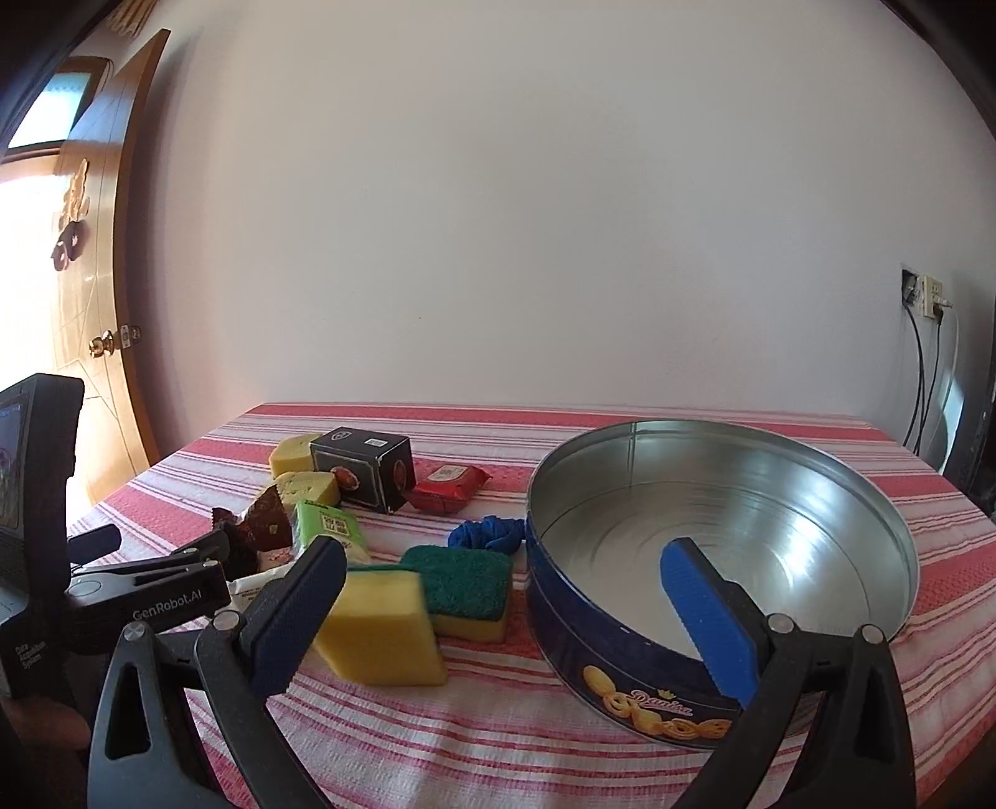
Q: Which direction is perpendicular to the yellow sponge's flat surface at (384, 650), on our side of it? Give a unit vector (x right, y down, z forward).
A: [0.08, 0.33, -0.94]
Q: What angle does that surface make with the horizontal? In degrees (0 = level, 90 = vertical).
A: 88°.
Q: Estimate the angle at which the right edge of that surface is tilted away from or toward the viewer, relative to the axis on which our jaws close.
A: Away by 5°.
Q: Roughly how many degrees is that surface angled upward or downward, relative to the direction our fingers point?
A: Down by 9°.
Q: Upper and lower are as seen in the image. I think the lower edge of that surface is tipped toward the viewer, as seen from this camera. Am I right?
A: No.
